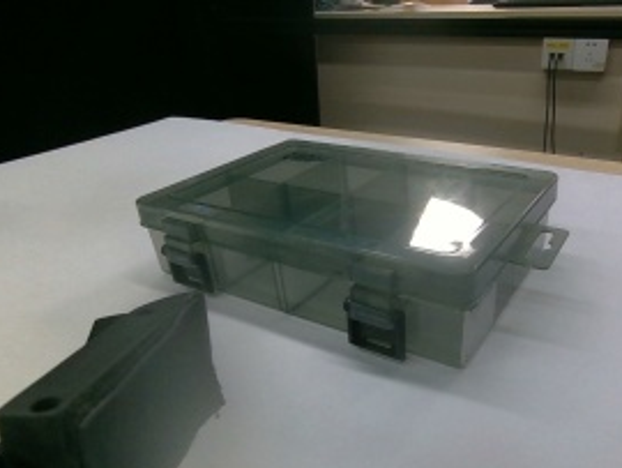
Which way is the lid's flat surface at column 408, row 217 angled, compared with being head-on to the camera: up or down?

up

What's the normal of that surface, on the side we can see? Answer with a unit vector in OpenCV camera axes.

(-0.13, -0.92, -0.38)

